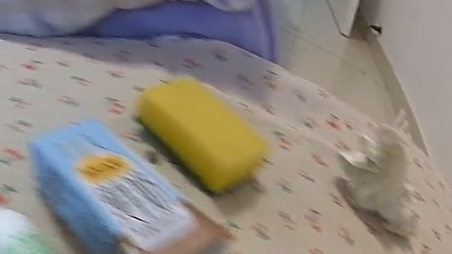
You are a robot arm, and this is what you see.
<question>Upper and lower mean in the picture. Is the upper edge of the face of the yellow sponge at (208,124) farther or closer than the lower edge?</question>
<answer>Farther</answer>
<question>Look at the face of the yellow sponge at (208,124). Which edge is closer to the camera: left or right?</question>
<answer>The left edge</answer>
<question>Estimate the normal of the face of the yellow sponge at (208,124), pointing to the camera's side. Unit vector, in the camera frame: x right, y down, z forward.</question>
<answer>[0.37, -0.75, -0.55]</answer>
